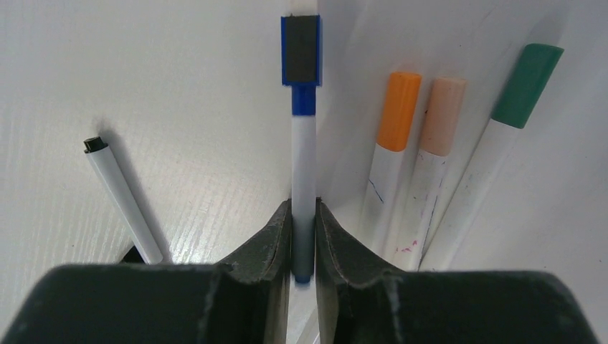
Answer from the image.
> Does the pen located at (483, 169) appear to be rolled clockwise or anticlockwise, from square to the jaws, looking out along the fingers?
Clockwise.
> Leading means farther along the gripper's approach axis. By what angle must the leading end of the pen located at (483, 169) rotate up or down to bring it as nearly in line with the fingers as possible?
Turn it 63 degrees down.
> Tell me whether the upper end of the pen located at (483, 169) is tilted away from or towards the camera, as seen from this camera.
Towards.
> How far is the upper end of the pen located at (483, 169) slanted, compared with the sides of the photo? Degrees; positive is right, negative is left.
27
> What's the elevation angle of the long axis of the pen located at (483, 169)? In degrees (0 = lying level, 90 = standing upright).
1 degree.
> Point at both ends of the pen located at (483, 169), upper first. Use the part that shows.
(546, 44) and (429, 274)
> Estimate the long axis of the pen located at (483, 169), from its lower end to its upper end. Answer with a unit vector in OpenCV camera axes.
x=0.23, y=-0.89, z=-0.39
